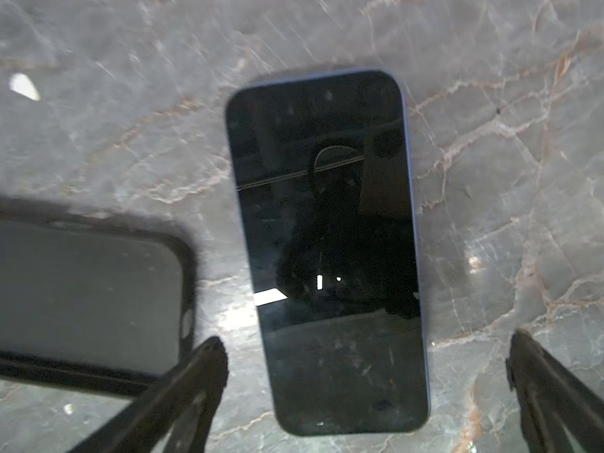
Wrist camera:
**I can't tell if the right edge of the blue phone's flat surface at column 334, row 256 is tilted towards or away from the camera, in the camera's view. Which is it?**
towards

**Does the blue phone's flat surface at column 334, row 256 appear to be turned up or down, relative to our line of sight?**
down

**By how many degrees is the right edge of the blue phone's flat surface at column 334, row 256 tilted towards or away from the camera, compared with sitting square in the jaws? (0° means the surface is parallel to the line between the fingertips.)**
3° towards

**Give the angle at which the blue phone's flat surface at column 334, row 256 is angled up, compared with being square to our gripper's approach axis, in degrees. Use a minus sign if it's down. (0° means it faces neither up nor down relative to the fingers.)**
18

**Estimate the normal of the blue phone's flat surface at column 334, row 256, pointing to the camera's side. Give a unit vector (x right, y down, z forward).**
(-0.26, 0.26, -0.93)

